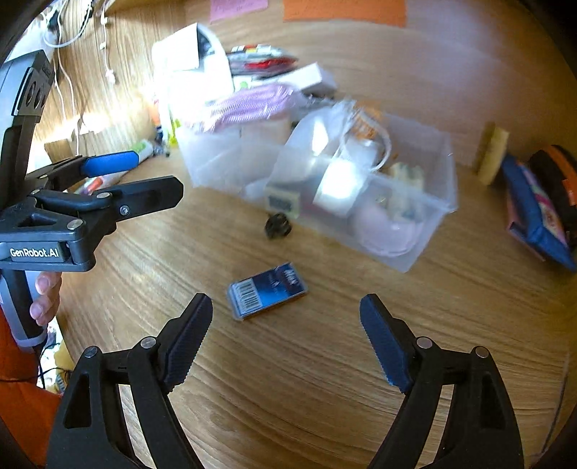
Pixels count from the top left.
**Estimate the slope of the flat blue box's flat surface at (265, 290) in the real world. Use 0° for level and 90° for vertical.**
3°

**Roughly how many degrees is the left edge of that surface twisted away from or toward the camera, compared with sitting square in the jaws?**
1° away

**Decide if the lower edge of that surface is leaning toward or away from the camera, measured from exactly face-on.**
Toward

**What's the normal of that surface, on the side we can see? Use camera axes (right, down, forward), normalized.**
(-0.01, -0.67, -0.74)

